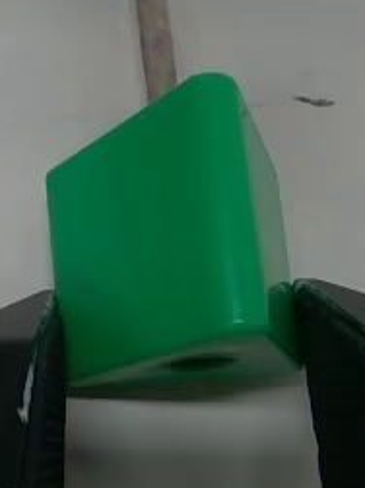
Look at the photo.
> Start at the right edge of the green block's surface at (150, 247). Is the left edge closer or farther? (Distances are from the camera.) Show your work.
Normal (right, down, forward): x=-0.62, y=-0.23, z=-0.75
Result: Farther.
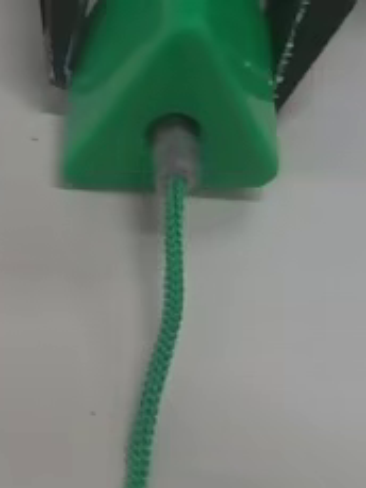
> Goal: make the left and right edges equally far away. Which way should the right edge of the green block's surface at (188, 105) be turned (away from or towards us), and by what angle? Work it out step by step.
Normal (right, down, forward): x=0.00, y=0.65, z=-0.76
Result: Turn it towards us by 1°.
